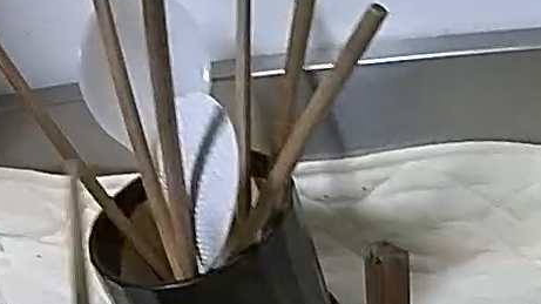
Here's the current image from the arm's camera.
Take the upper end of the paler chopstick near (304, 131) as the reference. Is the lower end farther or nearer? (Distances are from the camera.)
farther

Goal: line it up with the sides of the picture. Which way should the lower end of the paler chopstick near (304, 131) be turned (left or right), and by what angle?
turn it 30 degrees right

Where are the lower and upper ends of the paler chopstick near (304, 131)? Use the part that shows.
(232, 260) and (378, 3)

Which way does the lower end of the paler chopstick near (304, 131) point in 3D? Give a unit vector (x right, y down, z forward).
(-0.38, 0.71, 0.59)

